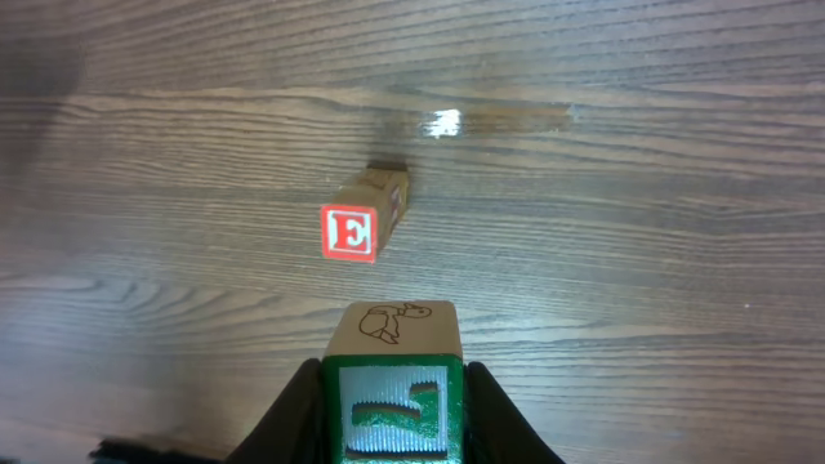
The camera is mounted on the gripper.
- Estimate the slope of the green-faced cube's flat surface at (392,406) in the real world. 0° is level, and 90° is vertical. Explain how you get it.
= Normal (right, down, forward): [0.02, 0.03, -1.00]
Up: [-0.18, 0.35, -0.92]
Result: 22°
